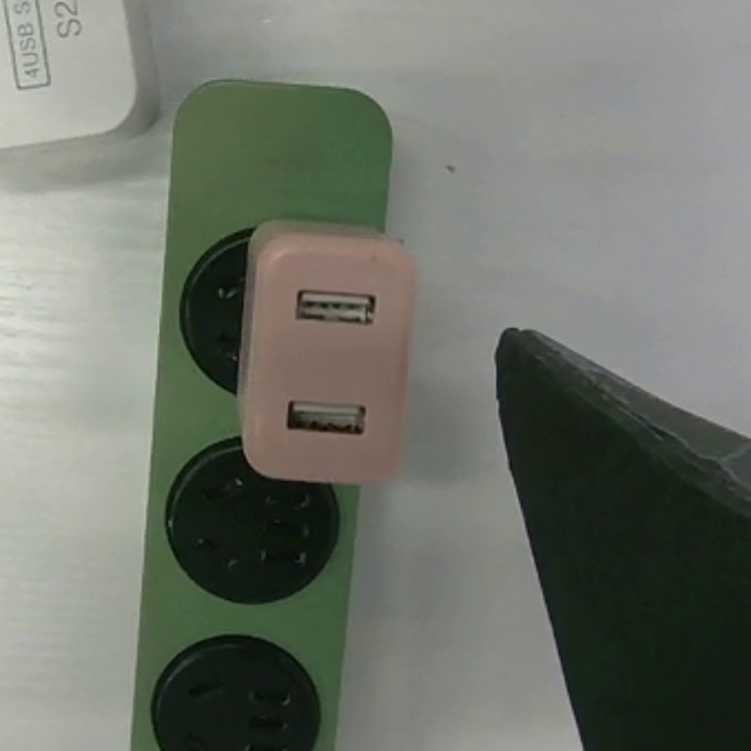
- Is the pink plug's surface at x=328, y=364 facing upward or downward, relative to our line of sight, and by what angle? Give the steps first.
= Normal (right, down, forward): [0.15, 0.21, -0.97]
Result: Down by 12 deg.
